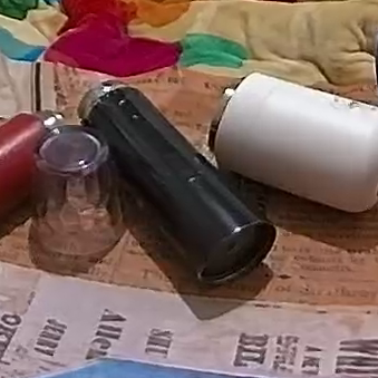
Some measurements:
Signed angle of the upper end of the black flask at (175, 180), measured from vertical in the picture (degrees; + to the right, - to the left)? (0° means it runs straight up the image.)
-39
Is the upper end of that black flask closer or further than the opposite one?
Further.
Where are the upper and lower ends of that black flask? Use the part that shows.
(100, 86) and (251, 271)
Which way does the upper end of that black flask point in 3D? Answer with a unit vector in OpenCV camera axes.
(-0.51, -0.64, 0.58)
